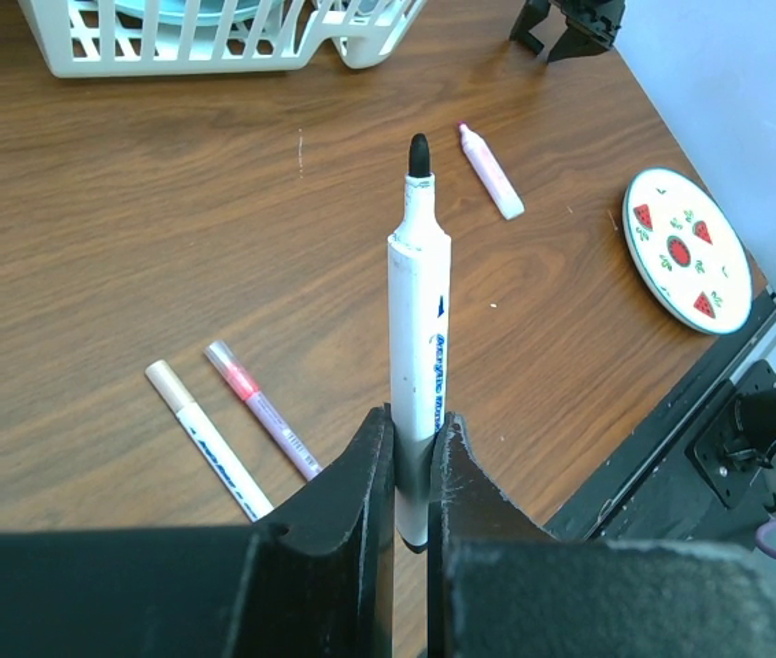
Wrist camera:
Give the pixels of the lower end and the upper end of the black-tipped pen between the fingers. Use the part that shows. [412, 550] and [421, 133]
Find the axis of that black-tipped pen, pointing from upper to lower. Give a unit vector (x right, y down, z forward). x=0.01, y=0.88, z=0.47
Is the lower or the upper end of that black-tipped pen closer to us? upper
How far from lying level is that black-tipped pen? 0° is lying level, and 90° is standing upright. 45 degrees
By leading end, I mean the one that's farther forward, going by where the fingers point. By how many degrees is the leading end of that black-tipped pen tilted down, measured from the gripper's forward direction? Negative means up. -70
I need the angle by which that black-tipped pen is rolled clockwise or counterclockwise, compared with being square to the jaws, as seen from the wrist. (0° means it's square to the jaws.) 2 degrees clockwise
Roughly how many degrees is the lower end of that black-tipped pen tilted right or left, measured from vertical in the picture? 1 degree left
